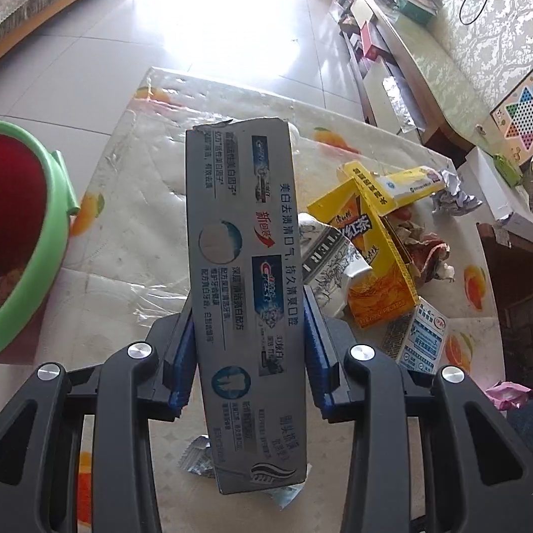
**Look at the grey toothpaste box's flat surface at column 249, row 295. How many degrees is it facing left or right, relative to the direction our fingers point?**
Right by 6°.

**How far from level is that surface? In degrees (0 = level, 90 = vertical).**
28°.

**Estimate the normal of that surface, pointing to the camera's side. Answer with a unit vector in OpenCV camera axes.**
(0.16, 0.07, -0.98)

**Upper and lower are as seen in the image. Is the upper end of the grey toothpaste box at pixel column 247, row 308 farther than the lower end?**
No.

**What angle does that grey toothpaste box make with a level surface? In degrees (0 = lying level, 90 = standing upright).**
25°.

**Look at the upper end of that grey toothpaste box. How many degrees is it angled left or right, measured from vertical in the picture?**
Left by 4°.

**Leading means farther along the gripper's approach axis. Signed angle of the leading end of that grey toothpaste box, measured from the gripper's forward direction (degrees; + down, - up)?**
-70

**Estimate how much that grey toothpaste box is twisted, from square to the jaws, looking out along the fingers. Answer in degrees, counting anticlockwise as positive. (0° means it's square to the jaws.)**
4

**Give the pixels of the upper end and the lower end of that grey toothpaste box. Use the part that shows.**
column 235, row 119 and column 262, row 493

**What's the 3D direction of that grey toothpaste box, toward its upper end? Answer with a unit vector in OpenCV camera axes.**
(-0.07, -0.99, -0.08)

